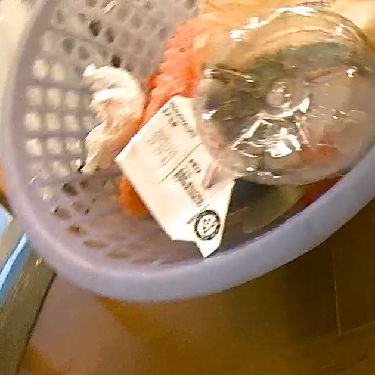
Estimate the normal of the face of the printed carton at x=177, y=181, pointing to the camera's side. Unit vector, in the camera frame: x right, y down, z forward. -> x=-0.39, y=-0.03, z=-0.92
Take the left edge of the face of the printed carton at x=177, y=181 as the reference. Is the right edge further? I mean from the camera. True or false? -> False
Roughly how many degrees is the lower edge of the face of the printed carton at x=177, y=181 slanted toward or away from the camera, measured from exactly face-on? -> 3° toward
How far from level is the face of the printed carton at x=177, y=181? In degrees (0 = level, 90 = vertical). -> 54°
